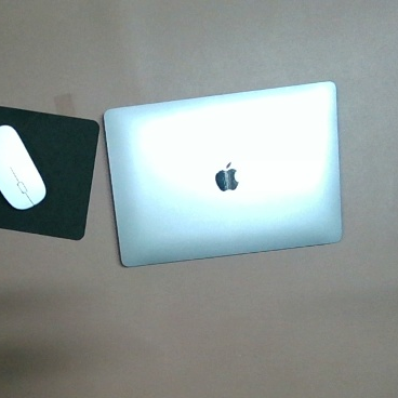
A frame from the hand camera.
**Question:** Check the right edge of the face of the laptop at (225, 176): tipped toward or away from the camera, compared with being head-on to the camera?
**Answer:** Away.

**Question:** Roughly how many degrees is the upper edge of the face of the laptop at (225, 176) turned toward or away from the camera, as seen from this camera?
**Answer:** Away by 3 deg.

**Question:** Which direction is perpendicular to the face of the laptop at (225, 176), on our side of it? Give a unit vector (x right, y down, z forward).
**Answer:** [0.17, 0.01, -0.99]

